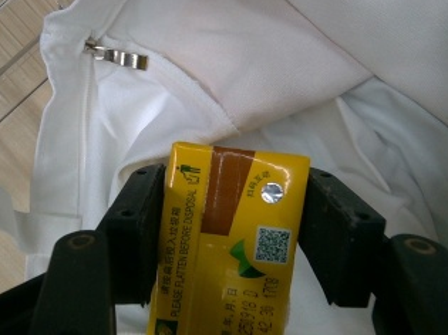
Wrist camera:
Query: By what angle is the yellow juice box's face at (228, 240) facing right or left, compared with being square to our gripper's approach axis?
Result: left by 1 degree
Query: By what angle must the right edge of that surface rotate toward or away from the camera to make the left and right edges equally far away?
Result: turn it toward the camera by 5 degrees
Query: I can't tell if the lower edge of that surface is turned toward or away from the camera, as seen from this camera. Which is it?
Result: away from the camera
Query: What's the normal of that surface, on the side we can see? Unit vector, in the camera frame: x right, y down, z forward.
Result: [0.07, 0.09, -0.99]
